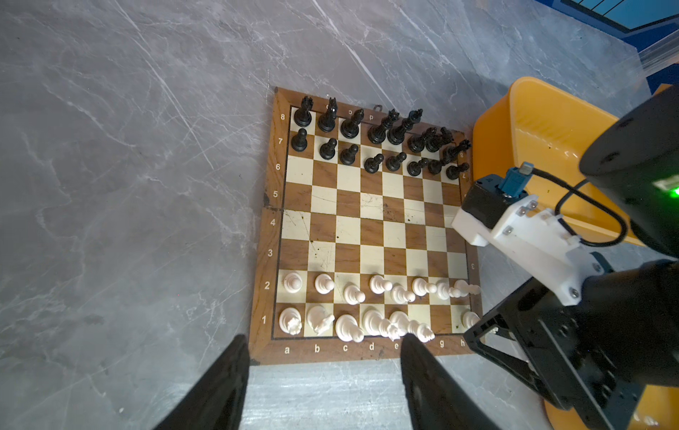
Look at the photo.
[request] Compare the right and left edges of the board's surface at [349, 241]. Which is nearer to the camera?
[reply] left
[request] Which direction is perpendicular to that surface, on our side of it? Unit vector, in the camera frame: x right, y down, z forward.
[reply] [0.33, -0.21, -0.92]
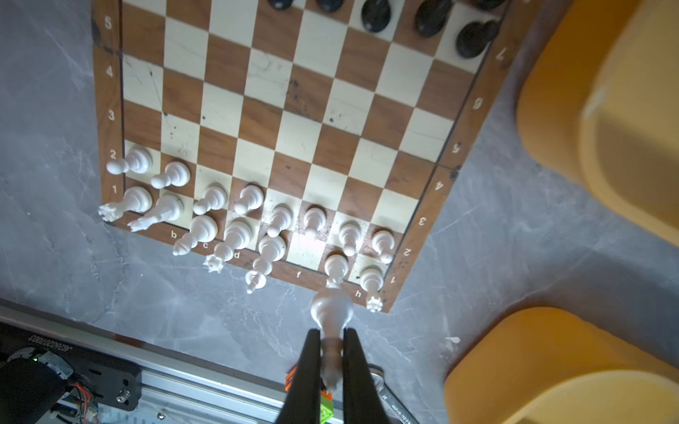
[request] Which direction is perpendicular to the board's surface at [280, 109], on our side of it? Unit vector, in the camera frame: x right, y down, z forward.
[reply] [-0.05, 0.38, -0.93]
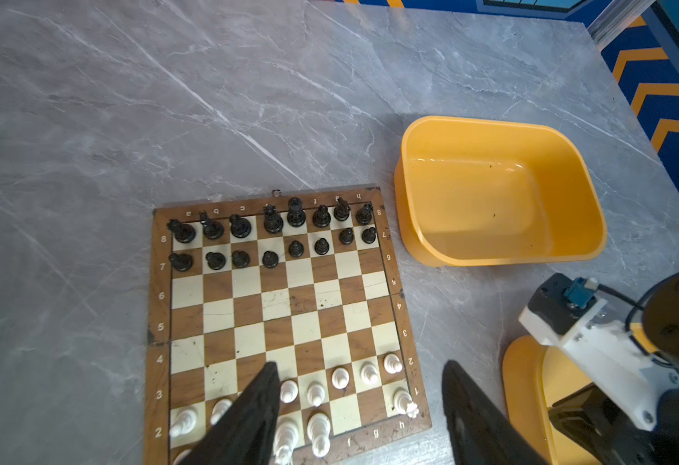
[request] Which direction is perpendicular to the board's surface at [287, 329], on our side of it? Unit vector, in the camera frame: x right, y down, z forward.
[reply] [0.11, -0.31, -0.95]
